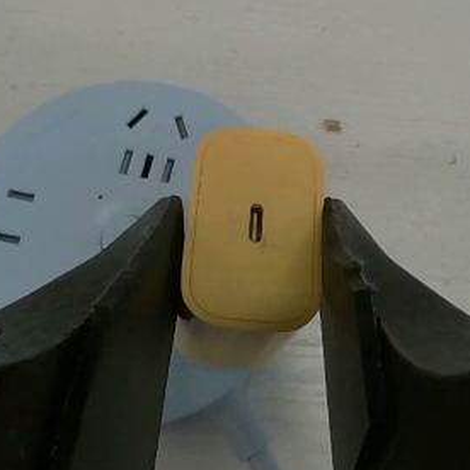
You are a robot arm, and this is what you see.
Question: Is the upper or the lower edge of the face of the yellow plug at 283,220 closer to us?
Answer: the lower edge

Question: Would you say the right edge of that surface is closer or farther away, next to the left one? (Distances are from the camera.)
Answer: farther away

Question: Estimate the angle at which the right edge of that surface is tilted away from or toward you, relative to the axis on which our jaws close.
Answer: 10° away from me

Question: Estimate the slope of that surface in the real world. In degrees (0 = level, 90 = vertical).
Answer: 7°

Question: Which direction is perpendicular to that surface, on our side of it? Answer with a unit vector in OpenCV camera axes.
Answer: x=0.12, y=-0.28, z=-0.95

